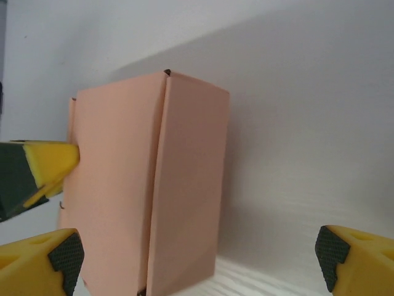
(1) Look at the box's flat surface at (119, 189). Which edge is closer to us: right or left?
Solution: right
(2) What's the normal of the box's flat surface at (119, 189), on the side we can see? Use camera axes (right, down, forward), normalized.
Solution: [-0.70, -0.06, -0.71]
